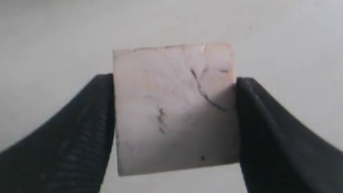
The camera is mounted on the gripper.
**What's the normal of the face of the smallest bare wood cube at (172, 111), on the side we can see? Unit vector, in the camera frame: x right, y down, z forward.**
(0.13, 0.13, -0.98)

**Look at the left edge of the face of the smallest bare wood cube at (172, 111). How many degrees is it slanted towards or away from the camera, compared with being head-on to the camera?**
8° towards

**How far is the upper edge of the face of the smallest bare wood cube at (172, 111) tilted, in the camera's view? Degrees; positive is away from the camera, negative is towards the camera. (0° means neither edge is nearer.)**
-10

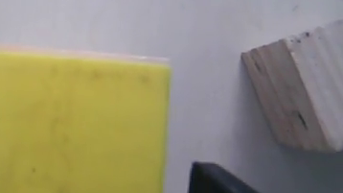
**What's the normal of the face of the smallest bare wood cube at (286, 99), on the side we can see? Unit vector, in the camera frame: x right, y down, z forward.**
(-0.92, 0.32, -0.23)

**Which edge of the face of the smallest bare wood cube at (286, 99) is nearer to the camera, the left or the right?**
right

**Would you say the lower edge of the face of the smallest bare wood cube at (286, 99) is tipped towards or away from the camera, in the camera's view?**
away

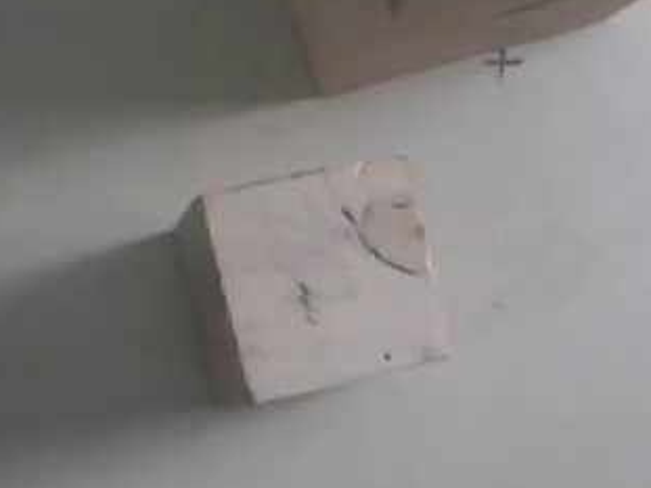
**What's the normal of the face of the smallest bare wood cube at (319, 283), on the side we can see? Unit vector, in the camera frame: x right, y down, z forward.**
(0.27, -0.17, -0.95)

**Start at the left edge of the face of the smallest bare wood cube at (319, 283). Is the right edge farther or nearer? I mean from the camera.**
farther

